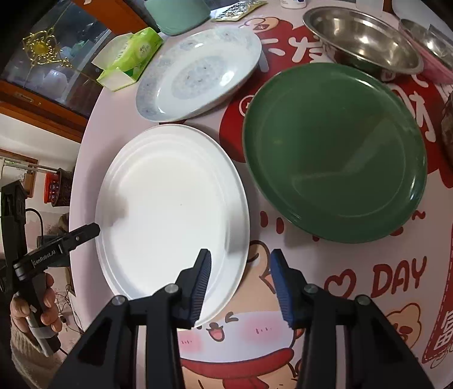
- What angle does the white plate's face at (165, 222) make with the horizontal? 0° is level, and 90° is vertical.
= 1 degree
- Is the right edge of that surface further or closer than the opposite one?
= Closer
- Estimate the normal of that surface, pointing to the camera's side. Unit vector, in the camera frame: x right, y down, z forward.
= x=-0.36, y=-0.15, z=-0.92
